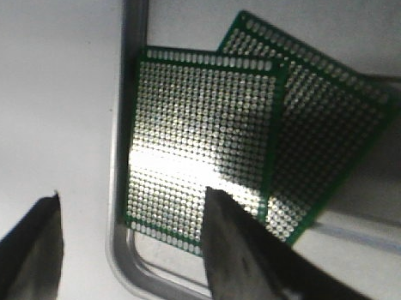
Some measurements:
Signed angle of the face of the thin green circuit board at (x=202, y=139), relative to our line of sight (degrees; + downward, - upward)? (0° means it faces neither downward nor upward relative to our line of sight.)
8
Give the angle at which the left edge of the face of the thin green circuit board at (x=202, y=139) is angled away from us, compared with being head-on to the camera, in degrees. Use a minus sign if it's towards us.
27
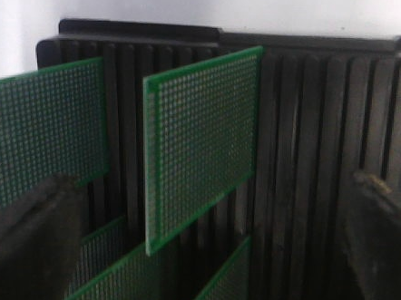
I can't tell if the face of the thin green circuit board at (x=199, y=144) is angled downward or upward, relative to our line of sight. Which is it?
down
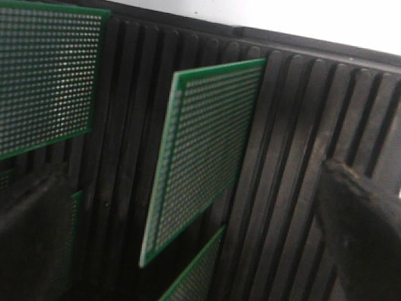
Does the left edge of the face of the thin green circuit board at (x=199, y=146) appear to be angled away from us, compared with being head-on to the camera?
no
